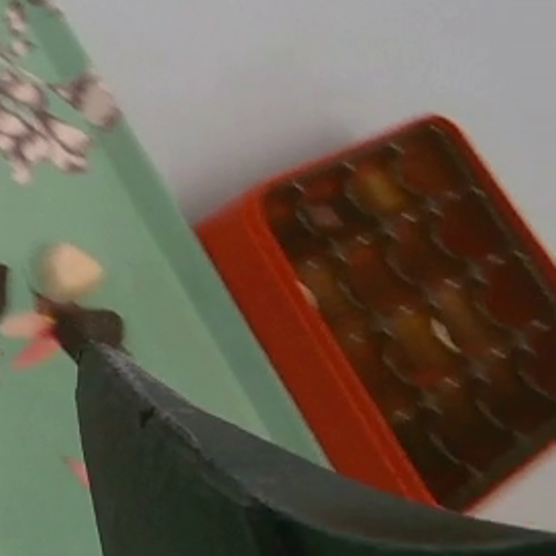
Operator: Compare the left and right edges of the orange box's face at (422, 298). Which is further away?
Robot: Right.
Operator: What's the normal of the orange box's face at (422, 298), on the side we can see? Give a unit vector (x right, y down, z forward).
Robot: (0.61, -0.34, -0.72)
